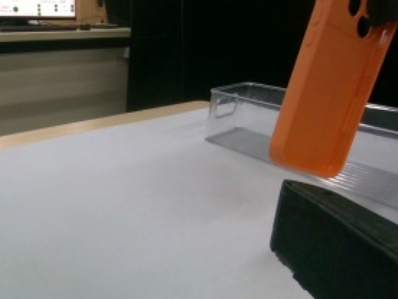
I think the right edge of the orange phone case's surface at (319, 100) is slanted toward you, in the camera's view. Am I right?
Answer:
no
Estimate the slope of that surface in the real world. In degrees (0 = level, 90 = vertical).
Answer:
74°
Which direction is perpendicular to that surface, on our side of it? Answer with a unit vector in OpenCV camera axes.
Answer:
[0.56, 0.13, -0.82]
